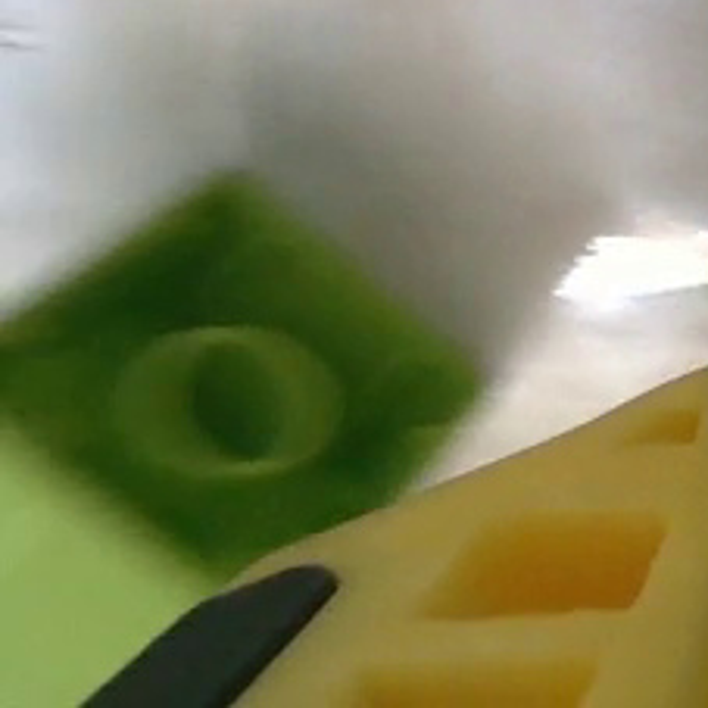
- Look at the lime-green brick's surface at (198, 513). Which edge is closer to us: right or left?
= left
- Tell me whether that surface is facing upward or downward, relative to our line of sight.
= up
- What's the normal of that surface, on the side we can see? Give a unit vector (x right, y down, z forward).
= [0.53, -0.42, -0.74]
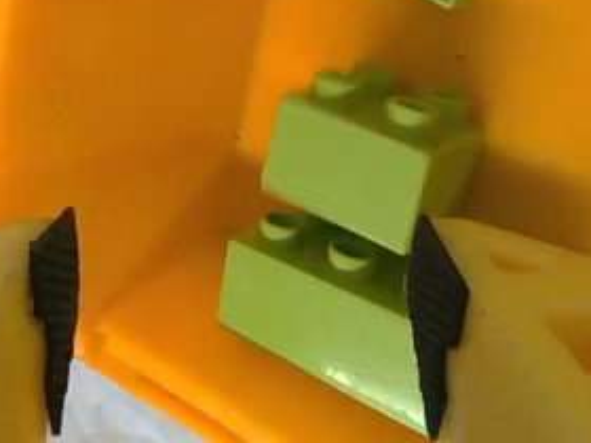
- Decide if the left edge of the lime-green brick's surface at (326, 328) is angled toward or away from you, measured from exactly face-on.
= away
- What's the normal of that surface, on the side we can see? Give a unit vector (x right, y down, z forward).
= [-0.49, 0.25, -0.84]
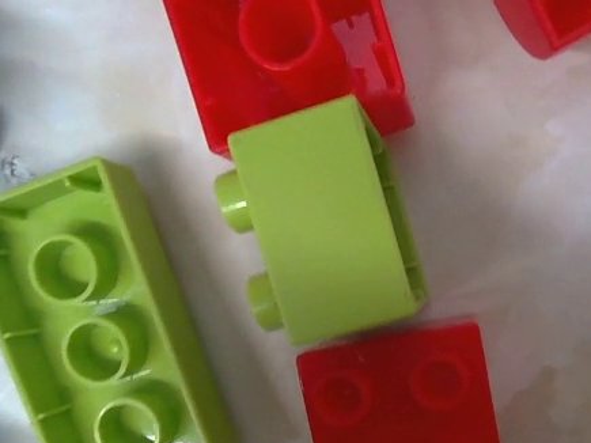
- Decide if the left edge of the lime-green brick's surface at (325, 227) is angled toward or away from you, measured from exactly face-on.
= away
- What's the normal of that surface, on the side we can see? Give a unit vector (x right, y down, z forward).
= [-0.30, -0.07, -0.95]
